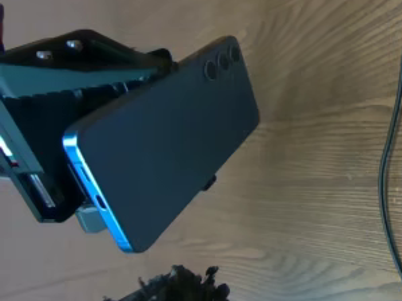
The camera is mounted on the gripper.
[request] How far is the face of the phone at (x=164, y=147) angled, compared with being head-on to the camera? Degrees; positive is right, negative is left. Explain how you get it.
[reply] Normal (right, down, forward): (0.82, -0.03, -0.57)
Result: 52
